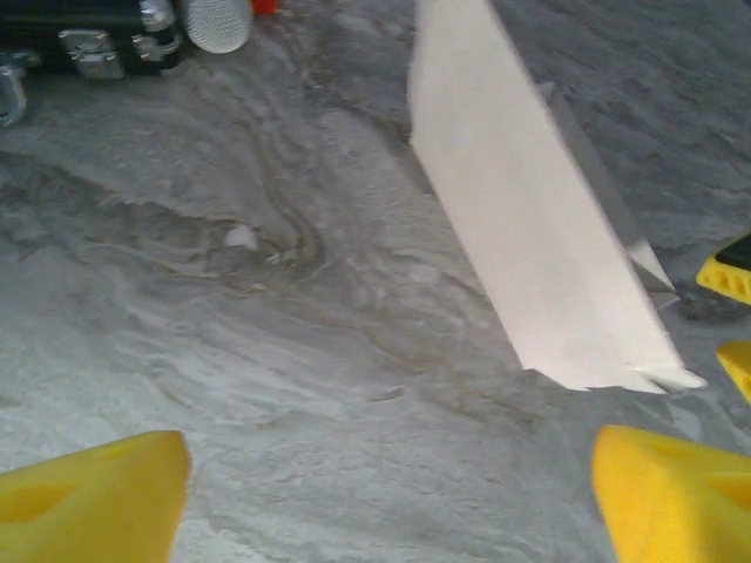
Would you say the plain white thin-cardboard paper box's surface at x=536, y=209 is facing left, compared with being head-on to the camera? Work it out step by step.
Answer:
Normal (right, down, forward): (-0.92, 0.38, -0.08)
Result: yep
